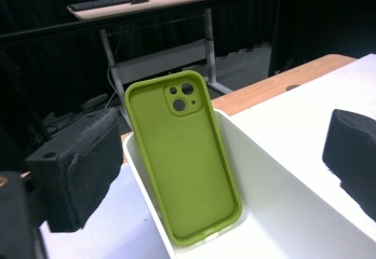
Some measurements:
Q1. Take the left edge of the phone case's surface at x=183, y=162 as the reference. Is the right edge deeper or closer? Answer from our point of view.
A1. deeper

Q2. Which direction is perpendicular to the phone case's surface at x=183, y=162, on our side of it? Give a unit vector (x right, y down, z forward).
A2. [0.22, -0.02, -0.98]

